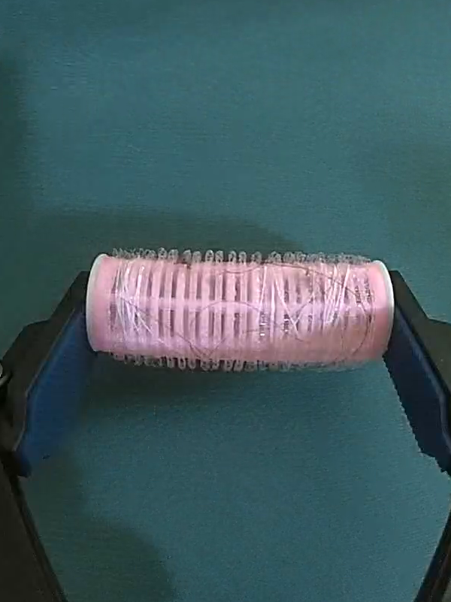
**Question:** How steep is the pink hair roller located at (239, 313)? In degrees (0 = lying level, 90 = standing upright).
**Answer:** 4 degrees

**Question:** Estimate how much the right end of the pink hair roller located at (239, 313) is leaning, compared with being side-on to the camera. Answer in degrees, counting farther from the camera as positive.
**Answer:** 2

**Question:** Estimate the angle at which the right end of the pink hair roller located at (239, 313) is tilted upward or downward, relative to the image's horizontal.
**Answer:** upward by 1 degree

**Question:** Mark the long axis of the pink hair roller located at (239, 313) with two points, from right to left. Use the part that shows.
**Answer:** (393, 304) and (86, 311)

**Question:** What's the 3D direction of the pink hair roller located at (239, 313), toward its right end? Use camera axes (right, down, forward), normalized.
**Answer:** x=1.00, y=-0.02, z=0.00

